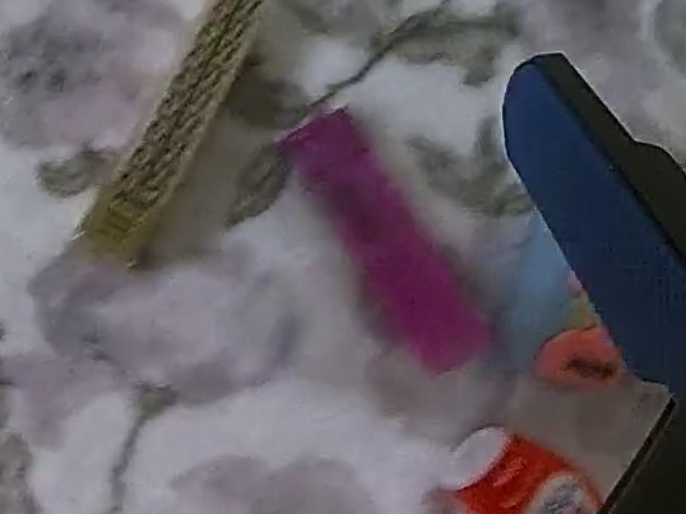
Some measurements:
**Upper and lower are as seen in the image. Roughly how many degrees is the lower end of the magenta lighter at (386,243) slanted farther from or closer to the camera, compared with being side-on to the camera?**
Farther from the camera by 7 degrees.

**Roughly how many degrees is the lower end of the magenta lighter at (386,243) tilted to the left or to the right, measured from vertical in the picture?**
To the right by 31 degrees.

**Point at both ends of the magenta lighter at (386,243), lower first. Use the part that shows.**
(460,366) and (312,118)

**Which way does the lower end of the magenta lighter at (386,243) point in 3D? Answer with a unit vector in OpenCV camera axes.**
x=0.50, y=0.86, z=0.11

